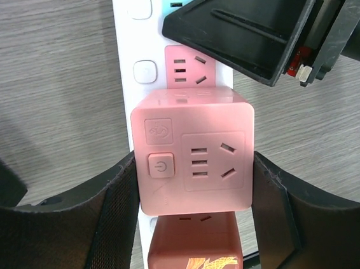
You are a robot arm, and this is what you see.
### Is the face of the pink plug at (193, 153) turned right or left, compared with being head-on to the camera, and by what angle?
0°

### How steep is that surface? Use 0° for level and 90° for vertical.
14°

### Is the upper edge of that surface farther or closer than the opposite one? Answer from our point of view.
closer

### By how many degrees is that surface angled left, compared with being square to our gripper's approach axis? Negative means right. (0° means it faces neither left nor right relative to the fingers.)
-2

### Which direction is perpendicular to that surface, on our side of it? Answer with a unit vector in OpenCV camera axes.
(-0.05, 0.26, -0.96)

